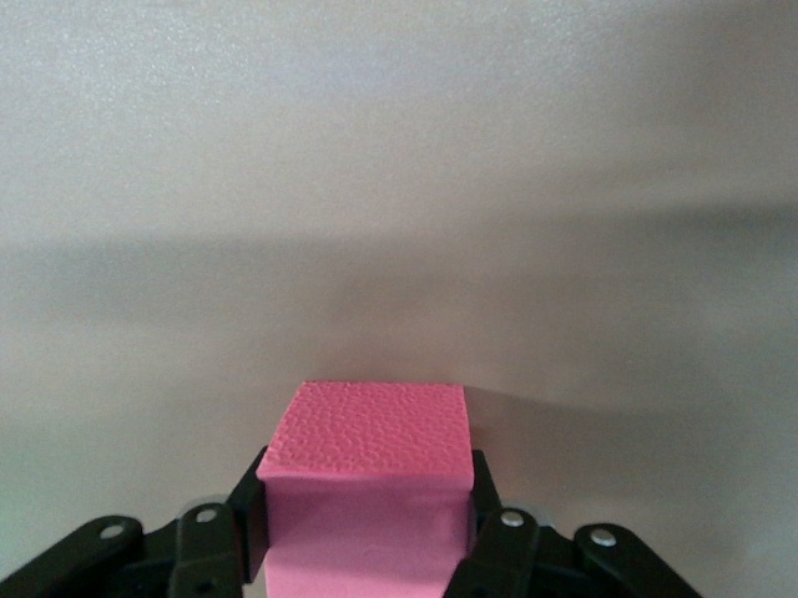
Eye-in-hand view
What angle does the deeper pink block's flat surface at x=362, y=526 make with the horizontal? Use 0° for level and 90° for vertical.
5 deg
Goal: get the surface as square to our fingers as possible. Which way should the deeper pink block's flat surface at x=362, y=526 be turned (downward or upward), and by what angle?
turn it 10 deg up
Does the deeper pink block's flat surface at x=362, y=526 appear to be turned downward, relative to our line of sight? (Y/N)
Y
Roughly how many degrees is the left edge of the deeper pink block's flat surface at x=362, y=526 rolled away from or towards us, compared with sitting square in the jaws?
2 deg away
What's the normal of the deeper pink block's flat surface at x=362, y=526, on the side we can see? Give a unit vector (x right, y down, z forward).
x=-0.04, y=0.24, z=-0.97
